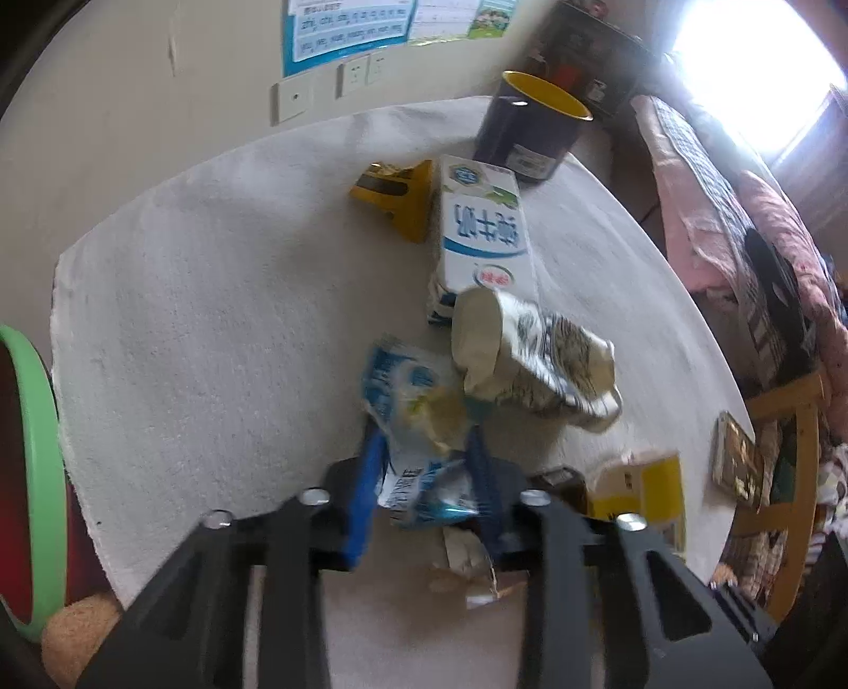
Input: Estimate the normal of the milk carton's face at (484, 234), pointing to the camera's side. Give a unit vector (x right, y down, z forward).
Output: x=0.21, y=-0.35, z=-0.91
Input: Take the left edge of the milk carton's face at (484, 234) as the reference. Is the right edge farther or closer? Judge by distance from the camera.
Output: farther
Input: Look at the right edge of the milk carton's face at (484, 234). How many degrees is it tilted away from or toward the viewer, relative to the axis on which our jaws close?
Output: away from the viewer by 11 deg
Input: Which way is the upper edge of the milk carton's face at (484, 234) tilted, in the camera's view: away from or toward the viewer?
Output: away from the viewer
